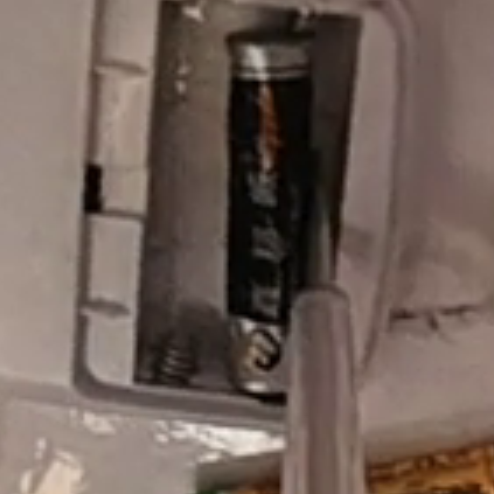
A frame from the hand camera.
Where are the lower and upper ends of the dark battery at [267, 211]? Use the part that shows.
[257, 389] and [277, 32]

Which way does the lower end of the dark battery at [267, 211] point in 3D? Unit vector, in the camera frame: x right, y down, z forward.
(-0.06, 0.99, 0.16)

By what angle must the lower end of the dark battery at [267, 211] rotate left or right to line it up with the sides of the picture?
Turn it 3 degrees right

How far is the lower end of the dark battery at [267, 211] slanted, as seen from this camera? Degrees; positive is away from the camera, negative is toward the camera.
8

